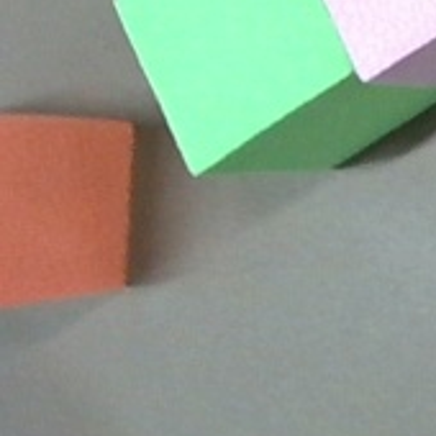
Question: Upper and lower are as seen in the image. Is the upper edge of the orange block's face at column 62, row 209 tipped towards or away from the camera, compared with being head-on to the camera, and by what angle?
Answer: towards by 5 deg

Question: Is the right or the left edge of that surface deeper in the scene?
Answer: right

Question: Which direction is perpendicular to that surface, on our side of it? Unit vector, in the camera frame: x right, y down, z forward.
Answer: [0.74, 0.07, -0.67]

